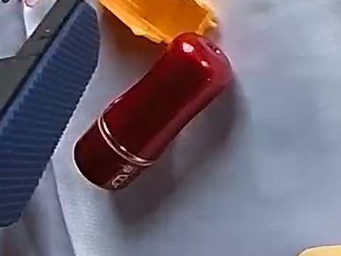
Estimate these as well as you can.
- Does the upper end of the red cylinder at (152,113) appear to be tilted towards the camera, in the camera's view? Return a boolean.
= true
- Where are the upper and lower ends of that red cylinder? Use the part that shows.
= (216,46) and (87,179)
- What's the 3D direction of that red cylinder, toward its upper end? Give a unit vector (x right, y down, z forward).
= x=0.65, y=-0.68, z=-0.35
